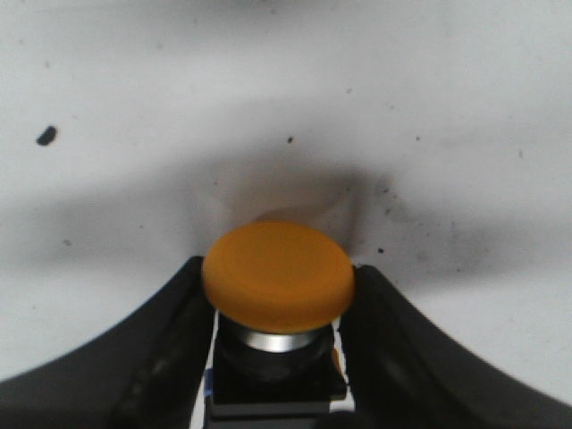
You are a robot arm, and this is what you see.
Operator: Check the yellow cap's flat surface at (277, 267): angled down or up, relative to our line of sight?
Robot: up
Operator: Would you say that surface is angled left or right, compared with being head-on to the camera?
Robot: right
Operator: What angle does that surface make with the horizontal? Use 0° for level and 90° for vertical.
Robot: 82°
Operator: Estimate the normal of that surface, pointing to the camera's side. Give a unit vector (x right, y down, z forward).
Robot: (0.11, -0.81, -0.58)
